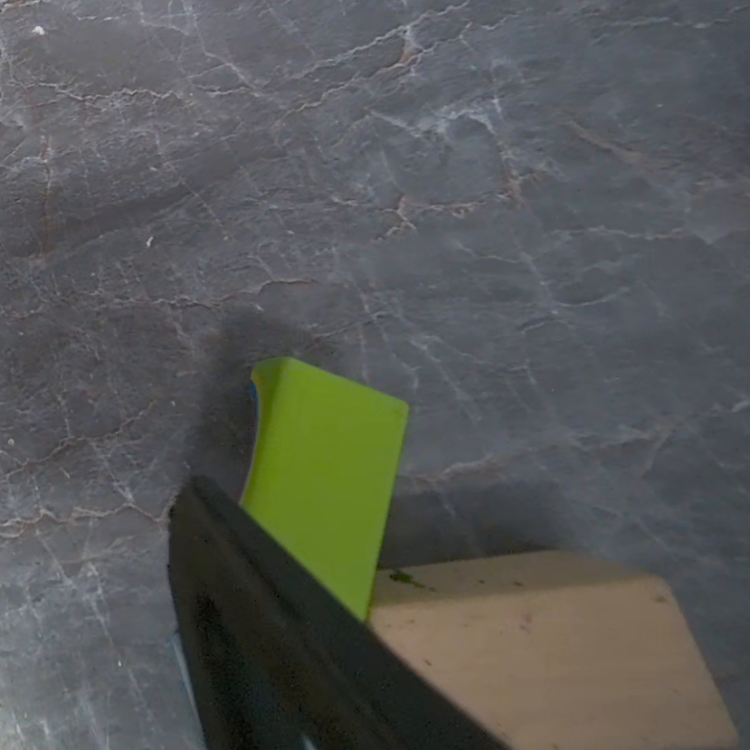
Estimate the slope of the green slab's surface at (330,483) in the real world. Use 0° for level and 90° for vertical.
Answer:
1 degree.
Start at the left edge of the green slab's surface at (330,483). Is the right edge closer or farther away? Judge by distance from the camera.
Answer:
Farther away.
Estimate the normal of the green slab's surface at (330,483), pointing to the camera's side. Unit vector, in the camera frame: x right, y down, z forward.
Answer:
[0.42, -0.10, -0.90]
